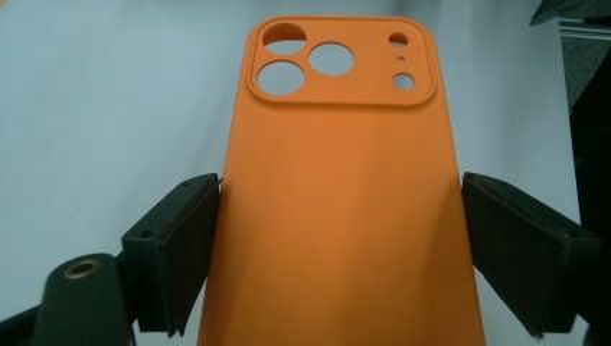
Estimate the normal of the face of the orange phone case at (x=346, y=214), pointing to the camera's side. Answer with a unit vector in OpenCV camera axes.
x=-0.01, y=-0.38, z=-0.93
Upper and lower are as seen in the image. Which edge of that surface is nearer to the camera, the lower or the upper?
Lower.
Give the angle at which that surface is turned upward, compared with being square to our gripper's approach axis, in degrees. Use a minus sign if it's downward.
40
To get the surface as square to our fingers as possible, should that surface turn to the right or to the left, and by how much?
Turn it right by 1°.
